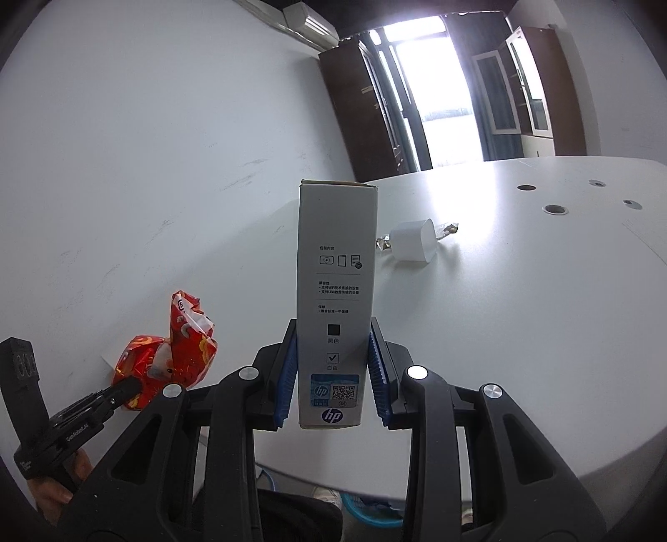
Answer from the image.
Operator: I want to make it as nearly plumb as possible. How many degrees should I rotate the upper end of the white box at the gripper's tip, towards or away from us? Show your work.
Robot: Ends: upper column 340, row 181; lower column 327, row 429
Axis, lower to upper (right, down, forward): [0.05, -0.99, -0.13]
Up: [-0.30, -0.85, -0.44]
Result: turn it 16° towards us
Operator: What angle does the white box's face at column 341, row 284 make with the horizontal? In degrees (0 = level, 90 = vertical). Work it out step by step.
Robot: Normal (right, down, forward): [0.05, 0.14, -0.99]
Up: [-0.30, -0.85, -0.44]
Result: 72°
